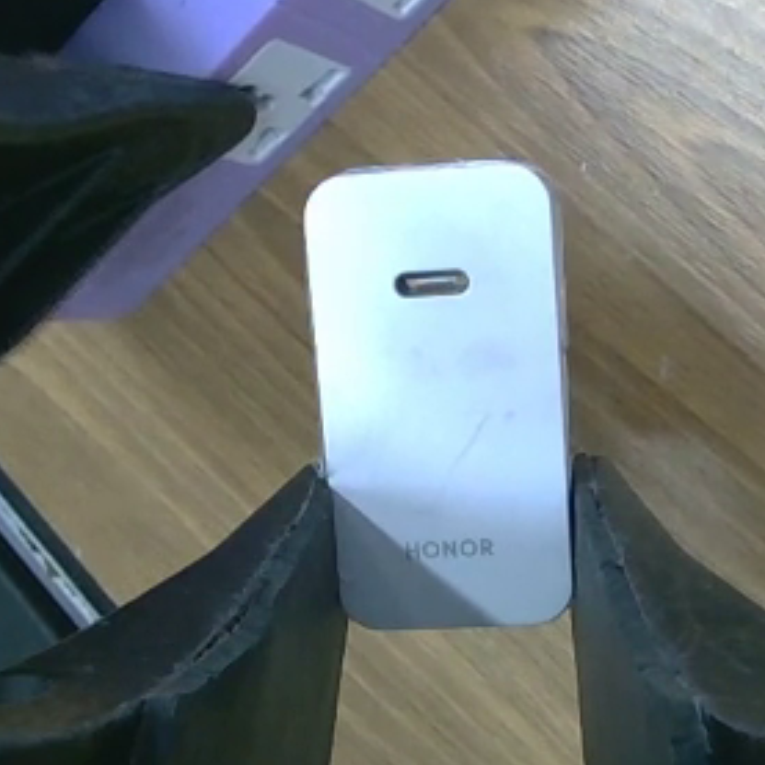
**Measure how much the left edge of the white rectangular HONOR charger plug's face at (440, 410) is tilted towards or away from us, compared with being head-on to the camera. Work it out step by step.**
Normal (right, down, forward): [-0.13, 0.17, -0.98]
Result: 5° away

